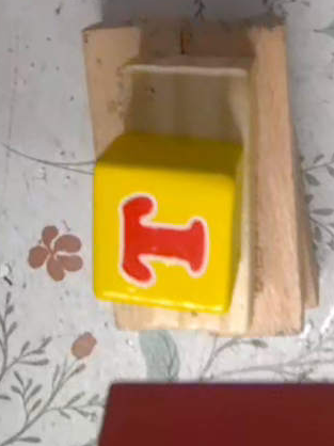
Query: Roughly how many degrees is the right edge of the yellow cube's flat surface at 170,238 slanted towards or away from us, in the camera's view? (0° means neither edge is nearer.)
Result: 13° towards
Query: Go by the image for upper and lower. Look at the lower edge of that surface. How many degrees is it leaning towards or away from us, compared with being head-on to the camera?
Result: 24° away
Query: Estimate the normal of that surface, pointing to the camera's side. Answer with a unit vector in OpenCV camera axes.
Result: x=-0.21, y=0.38, z=-0.90
